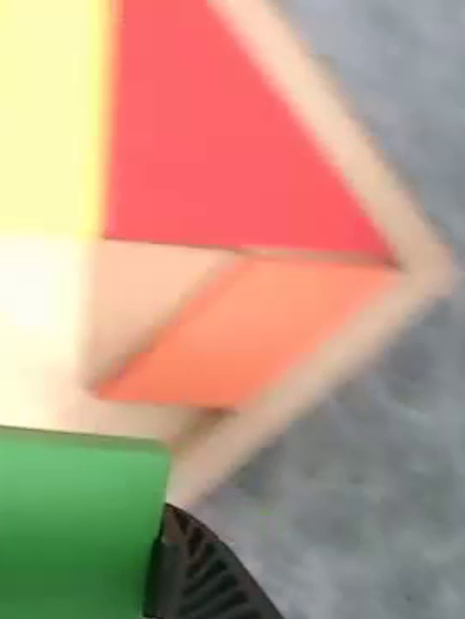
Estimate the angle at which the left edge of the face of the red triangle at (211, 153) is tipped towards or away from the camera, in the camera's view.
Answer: towards by 16 degrees
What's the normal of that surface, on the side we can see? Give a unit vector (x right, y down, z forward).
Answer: (0.30, 0.15, -0.94)
